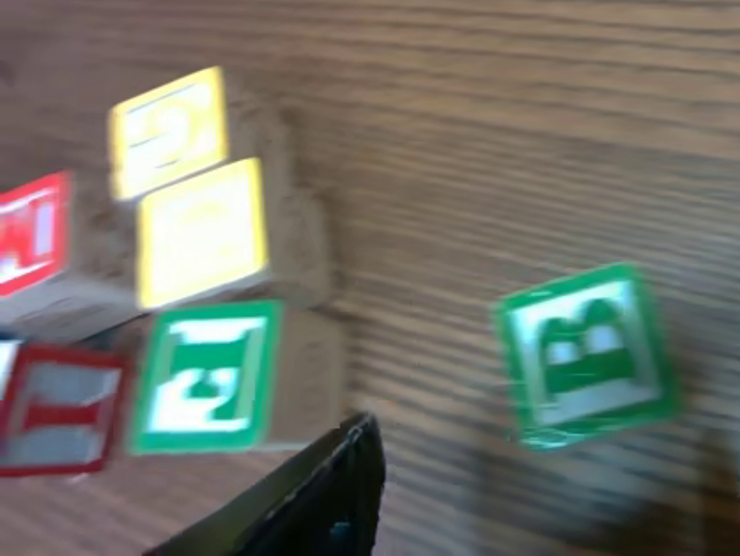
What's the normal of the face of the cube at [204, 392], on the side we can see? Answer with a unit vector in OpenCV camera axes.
x=-0.44, y=-0.28, z=-0.85
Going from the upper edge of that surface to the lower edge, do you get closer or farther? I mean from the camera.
closer
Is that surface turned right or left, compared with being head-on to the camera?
left
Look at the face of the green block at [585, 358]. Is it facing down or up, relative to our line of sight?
up
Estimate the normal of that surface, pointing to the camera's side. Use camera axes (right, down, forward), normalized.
x=-0.45, y=-0.28, z=-0.85
